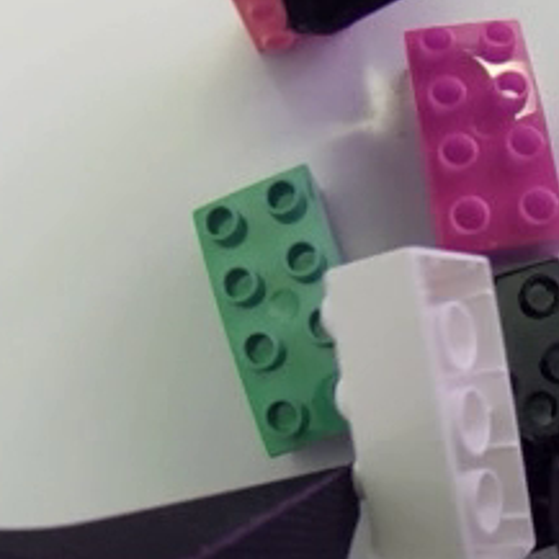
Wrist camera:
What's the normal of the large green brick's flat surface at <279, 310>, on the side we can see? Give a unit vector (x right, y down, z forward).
[-0.28, -0.21, -0.94]
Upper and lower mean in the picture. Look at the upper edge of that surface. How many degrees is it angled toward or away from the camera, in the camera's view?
Away by 9 degrees.
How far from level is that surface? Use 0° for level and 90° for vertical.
1 degree.
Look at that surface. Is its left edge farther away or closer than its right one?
Farther away.
